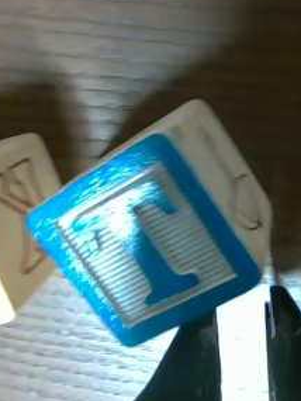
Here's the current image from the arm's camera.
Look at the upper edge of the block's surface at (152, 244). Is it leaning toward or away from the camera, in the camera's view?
Toward
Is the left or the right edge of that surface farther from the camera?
Left
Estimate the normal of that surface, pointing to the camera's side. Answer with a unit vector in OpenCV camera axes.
x=-0.19, y=0.30, z=-0.93
